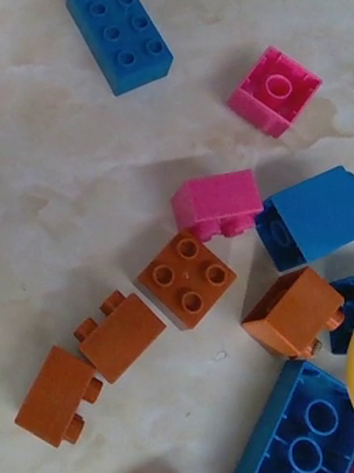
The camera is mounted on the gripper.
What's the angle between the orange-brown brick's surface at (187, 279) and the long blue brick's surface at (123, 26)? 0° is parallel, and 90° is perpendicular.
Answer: 1°
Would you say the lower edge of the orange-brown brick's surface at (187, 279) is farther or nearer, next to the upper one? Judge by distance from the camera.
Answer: nearer
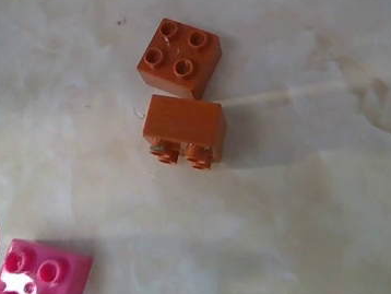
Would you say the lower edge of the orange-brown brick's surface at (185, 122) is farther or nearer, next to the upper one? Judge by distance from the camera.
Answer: nearer
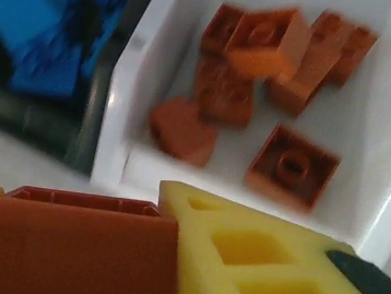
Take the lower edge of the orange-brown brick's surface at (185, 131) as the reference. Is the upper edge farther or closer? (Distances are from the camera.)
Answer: farther
